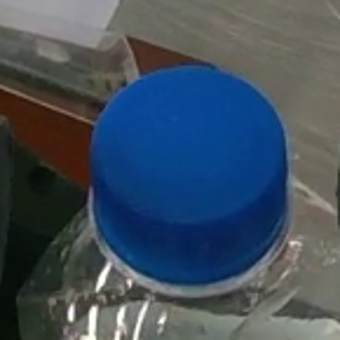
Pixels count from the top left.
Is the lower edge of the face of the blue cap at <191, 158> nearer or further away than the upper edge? nearer
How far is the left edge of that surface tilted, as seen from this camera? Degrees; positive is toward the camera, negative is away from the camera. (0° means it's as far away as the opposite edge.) -5
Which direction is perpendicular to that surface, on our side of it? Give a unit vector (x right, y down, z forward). x=-0.10, y=-0.43, z=-0.90
